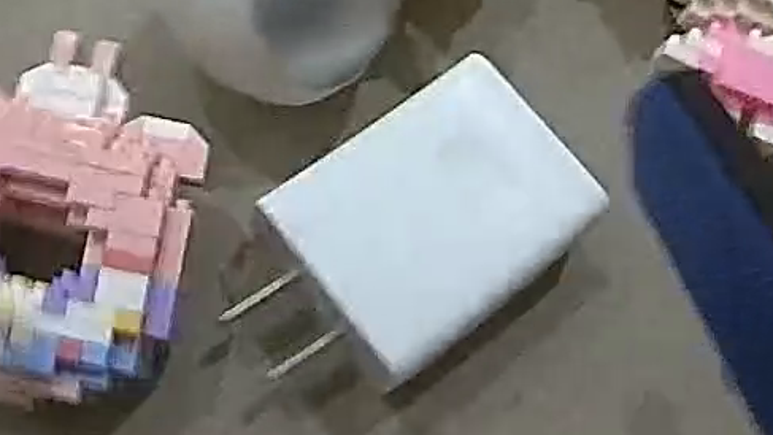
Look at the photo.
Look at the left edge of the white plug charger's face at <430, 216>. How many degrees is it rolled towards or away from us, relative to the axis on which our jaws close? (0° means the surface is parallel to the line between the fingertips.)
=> 2 degrees towards us
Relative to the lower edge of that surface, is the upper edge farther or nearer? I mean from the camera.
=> farther
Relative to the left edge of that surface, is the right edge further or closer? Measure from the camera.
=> further
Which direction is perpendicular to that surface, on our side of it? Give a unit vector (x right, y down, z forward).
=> (0.17, -0.27, -0.95)
